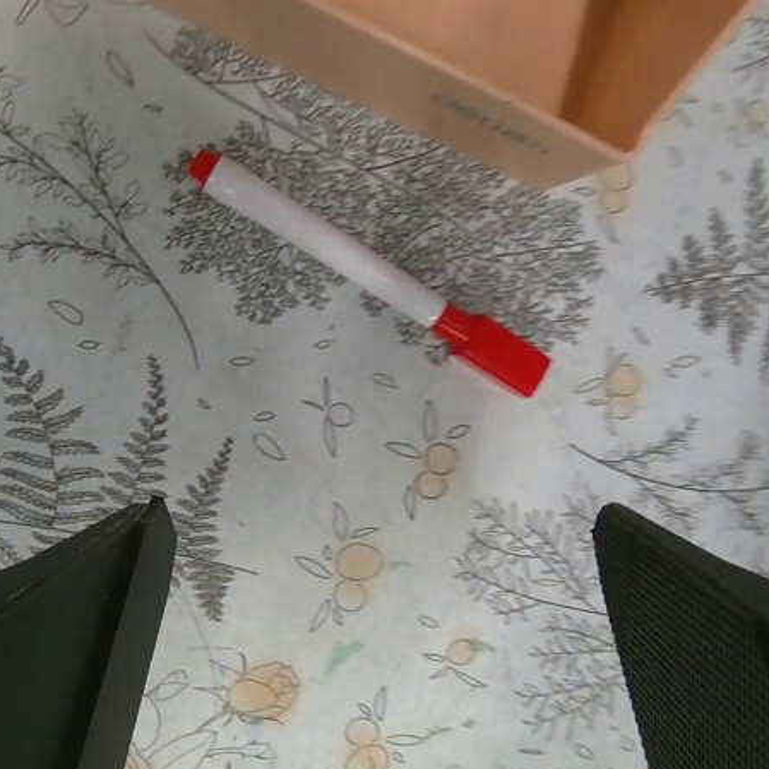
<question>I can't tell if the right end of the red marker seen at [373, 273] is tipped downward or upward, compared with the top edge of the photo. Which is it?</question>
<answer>down</answer>
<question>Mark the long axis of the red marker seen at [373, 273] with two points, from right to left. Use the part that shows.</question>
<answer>[541, 381] and [193, 159]</answer>
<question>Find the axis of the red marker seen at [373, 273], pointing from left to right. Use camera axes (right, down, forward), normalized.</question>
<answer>x=0.84, y=0.50, z=0.21</answer>
